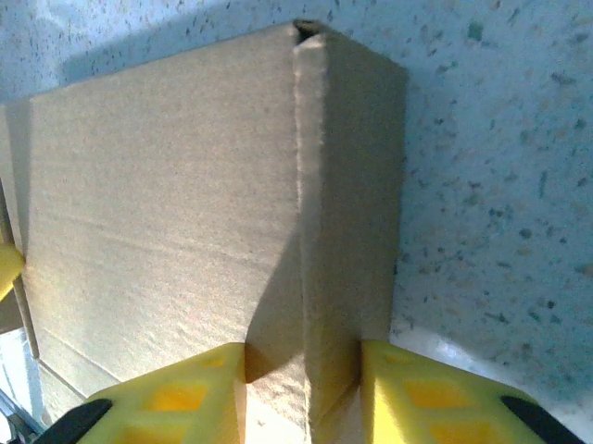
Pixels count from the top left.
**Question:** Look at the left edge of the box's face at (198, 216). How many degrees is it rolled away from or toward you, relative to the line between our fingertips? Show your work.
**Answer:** Normal (right, down, forward): (-0.60, 0.18, -0.78)
Line between the fingertips: (1.00, -0.01, -0.01)
Result: away by 36 deg

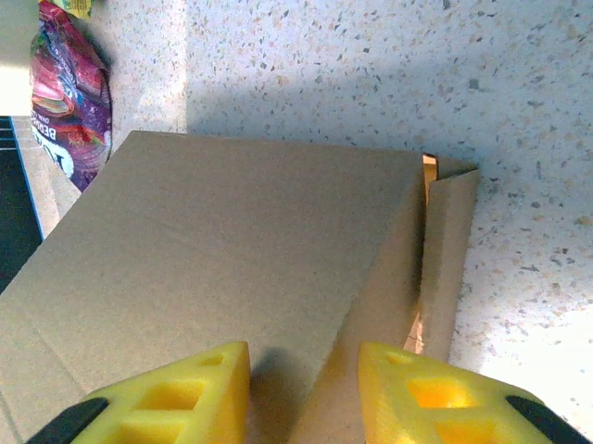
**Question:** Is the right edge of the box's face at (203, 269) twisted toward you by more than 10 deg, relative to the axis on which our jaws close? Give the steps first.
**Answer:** Normal (right, down, forward): (-0.48, -0.51, -0.72)
Line between the fingertips: (1.00, -0.01, -0.01)
Result: yes

